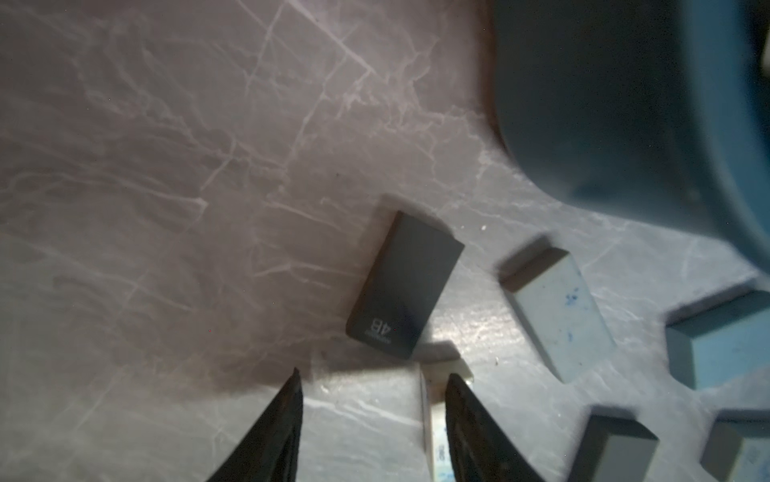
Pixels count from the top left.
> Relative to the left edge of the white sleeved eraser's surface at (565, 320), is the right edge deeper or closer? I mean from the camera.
Deeper
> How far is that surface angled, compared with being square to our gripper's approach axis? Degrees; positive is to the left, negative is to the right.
-4
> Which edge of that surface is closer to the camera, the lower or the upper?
Upper
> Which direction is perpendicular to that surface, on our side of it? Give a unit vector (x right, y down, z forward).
x=0.10, y=0.21, z=-0.97
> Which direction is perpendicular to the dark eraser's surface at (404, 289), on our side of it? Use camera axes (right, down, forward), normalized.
x=0.12, y=0.19, z=-0.97
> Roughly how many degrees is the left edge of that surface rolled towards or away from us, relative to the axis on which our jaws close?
5 degrees towards
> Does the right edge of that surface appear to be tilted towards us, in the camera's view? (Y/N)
N
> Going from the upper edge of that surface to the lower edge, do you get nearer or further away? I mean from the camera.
Further away
